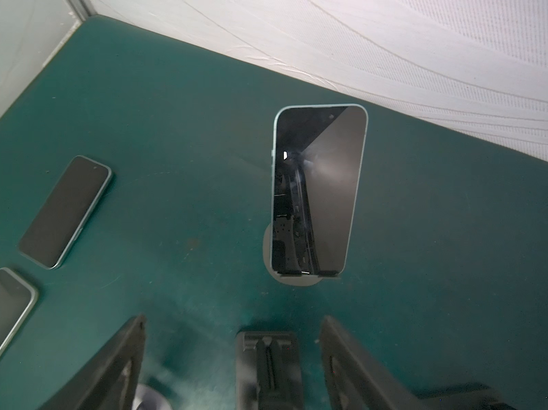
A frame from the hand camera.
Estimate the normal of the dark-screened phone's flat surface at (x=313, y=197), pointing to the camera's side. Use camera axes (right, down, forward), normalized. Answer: x=0.11, y=0.39, z=-0.91
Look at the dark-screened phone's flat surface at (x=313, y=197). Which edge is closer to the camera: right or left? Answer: left
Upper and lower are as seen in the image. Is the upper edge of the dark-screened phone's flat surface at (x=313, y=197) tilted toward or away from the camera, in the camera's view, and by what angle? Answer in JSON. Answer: {"direction": "toward", "degrees": 22}
